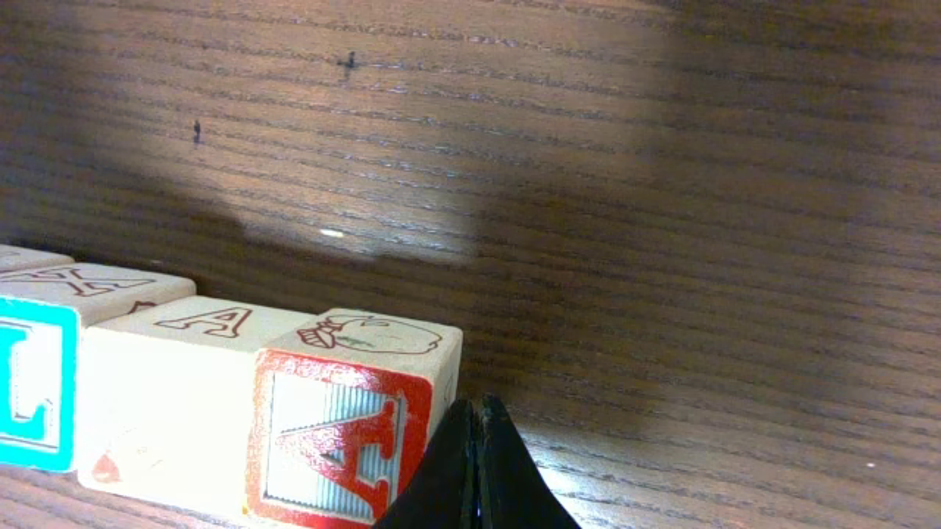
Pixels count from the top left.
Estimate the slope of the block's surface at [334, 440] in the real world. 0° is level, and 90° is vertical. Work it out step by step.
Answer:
Normal (right, down, forward): (-0.12, 0.09, -0.99)
Up: (-0.14, 0.12, -0.98)
Result: 2°
